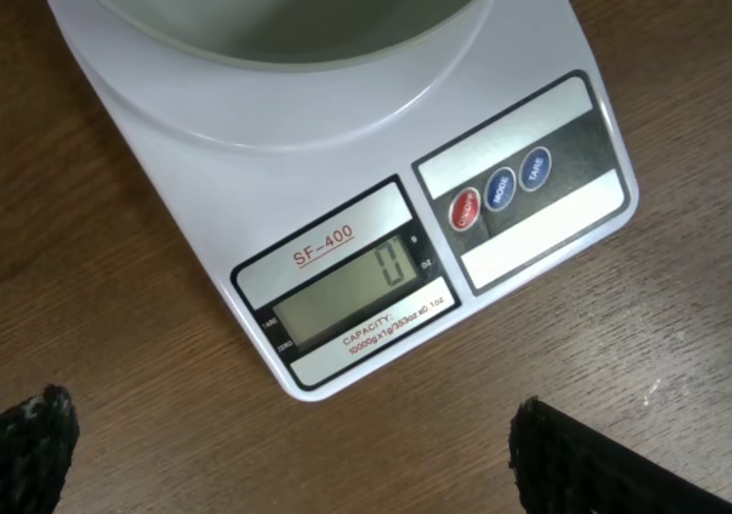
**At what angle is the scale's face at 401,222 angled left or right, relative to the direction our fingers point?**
6 degrees right.

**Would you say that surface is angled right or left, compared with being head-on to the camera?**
Right.

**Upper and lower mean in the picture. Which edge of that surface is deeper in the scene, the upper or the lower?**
Lower.

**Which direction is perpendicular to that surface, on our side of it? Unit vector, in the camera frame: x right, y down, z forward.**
x=0.24, y=0.21, z=-0.95

